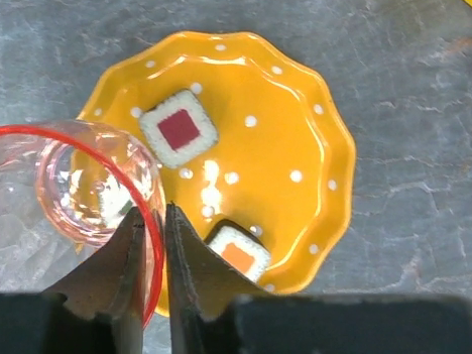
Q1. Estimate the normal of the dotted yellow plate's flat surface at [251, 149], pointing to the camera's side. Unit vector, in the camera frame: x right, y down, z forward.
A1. [0.17, 0.14, -0.98]

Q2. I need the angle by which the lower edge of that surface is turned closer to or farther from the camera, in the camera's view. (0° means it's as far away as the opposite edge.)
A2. Farther by 4 degrees

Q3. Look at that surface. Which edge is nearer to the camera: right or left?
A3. Left

